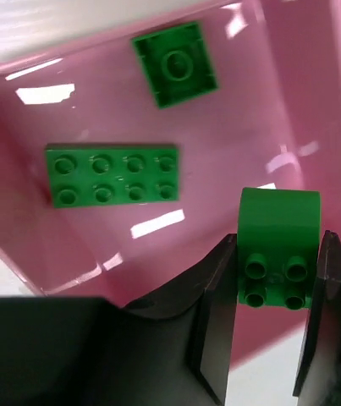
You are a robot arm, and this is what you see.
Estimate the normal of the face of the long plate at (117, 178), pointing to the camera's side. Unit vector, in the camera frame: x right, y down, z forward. (0.15, 0.40, -0.90)
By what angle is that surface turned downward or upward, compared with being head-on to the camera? 20° down
